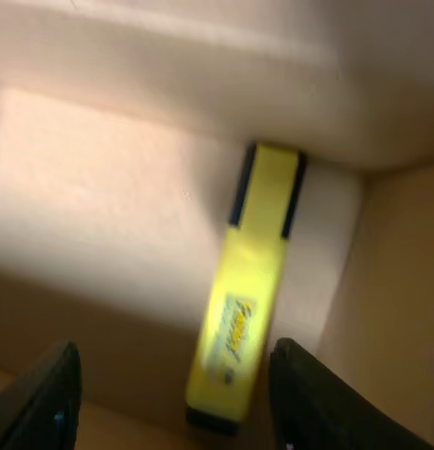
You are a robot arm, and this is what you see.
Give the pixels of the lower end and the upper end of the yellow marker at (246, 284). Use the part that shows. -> (207, 428) and (281, 148)
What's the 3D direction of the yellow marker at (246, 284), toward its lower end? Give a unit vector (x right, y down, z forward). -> [-0.24, 0.97, 0.06]
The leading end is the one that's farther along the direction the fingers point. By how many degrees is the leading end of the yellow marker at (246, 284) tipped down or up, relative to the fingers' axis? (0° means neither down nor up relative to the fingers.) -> 70° up.
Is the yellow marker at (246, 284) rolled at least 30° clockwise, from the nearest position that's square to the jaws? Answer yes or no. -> No.
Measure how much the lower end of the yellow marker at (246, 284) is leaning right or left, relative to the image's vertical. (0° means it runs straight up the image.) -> 15° left.
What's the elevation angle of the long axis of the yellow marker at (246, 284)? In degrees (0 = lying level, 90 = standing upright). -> 0°.
